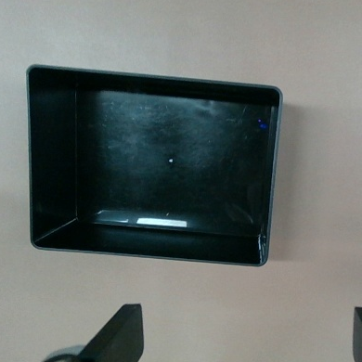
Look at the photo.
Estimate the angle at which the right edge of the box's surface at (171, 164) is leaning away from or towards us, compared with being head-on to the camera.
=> 14 deg towards
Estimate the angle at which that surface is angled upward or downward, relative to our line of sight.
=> 6 deg down
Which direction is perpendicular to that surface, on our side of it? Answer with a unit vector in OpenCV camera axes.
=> [-0.22, 0.15, -0.96]
